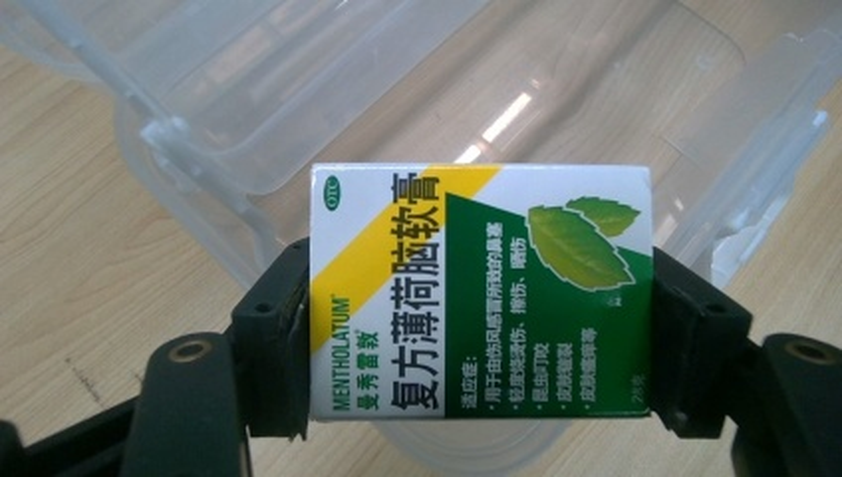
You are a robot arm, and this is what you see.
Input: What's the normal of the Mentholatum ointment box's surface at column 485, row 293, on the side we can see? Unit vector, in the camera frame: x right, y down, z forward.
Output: [0.00, -0.02, -1.00]
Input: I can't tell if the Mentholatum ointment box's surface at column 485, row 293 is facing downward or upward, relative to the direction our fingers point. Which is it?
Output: Upward.
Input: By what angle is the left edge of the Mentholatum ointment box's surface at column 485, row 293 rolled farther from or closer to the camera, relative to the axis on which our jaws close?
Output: 0 deg.
